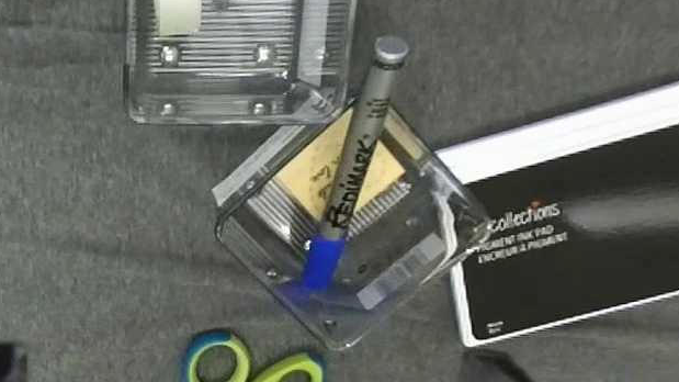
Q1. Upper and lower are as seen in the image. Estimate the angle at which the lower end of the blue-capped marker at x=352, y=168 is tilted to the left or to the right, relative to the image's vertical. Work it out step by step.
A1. Ends: lower x=312, y=290; upper x=395, y=37
Result: Left by 18 degrees.

